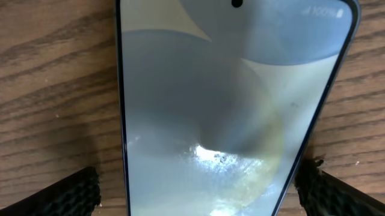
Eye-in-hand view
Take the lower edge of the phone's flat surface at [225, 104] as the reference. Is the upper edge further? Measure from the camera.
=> No
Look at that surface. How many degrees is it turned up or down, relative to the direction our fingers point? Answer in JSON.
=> {"direction": "none", "degrees": 0}
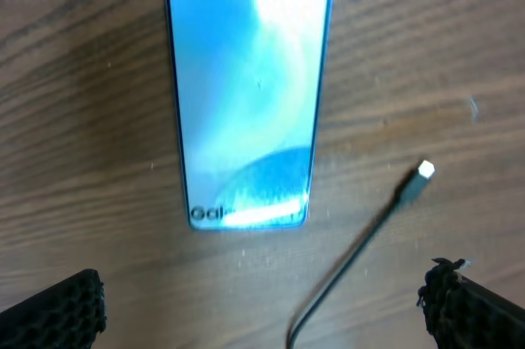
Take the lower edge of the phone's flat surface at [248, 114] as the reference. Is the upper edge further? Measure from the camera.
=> No
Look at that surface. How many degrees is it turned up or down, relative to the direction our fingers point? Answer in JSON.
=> {"direction": "down", "degrees": 2}
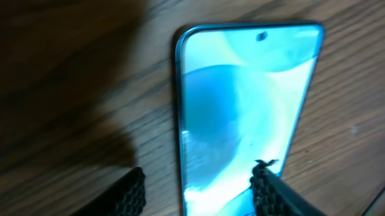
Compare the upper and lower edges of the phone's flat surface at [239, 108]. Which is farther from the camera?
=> The lower edge
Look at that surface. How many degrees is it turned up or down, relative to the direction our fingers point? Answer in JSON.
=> {"direction": "down", "degrees": 3}
